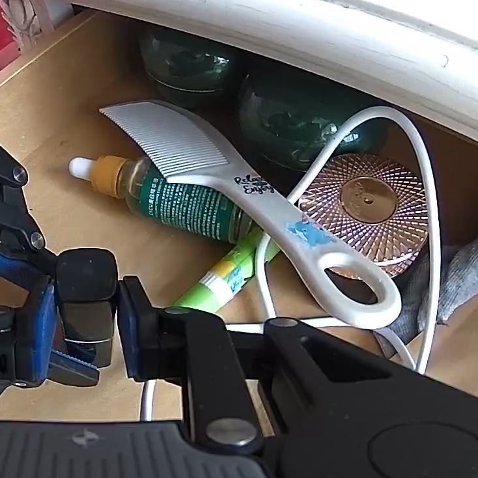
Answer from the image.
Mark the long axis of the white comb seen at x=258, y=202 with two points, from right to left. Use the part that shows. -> x=395, y=318 and x=115, y=91
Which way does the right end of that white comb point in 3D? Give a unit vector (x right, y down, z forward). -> x=0.55, y=0.52, z=-0.65
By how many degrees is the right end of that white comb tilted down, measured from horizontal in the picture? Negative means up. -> 39
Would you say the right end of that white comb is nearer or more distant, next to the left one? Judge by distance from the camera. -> Nearer.
